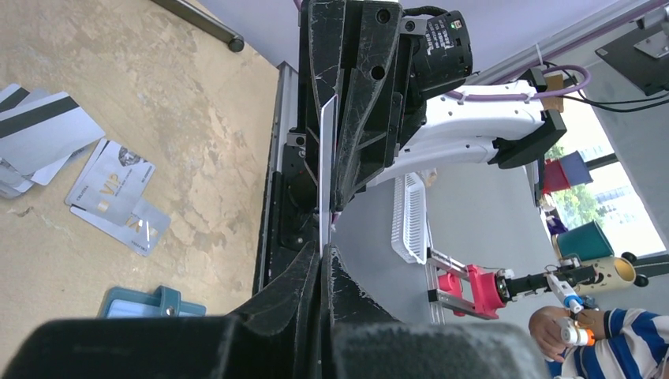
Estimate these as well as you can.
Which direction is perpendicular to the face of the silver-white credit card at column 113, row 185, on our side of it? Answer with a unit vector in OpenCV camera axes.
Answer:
(0.77, -0.34, -0.54)
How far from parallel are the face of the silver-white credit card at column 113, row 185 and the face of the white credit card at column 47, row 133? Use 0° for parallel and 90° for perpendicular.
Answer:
1°
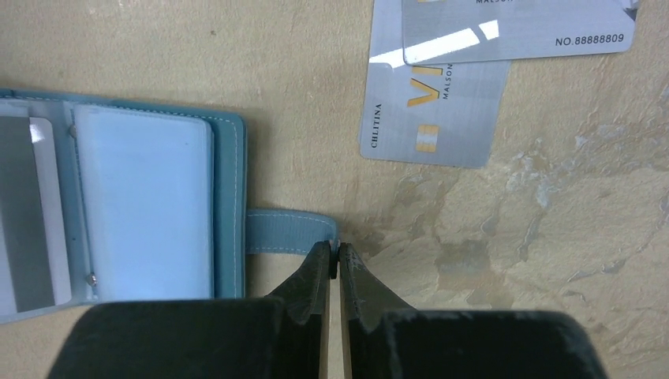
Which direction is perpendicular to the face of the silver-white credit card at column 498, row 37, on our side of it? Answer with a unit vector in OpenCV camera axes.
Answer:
(-0.08, 0.26, -0.96)
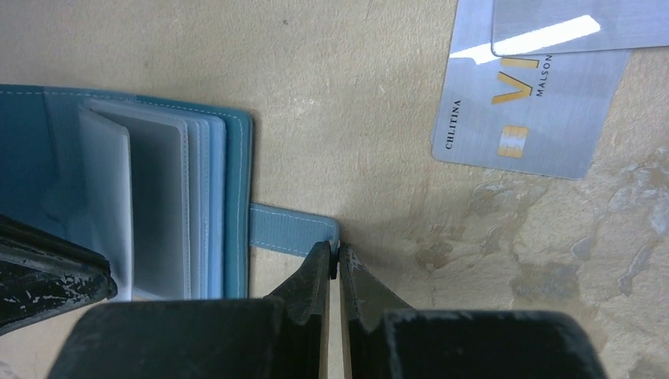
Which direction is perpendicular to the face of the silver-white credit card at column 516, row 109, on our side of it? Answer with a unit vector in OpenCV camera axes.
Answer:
(-0.25, 0.26, -0.93)
